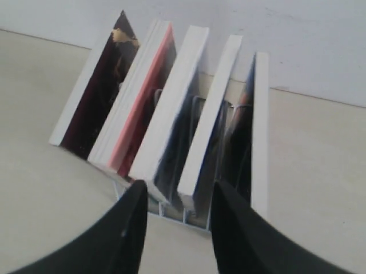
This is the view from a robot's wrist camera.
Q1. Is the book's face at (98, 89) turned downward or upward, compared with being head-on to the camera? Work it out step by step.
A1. Normal (right, down, forward): [0.94, 0.16, -0.29]
Result: downward

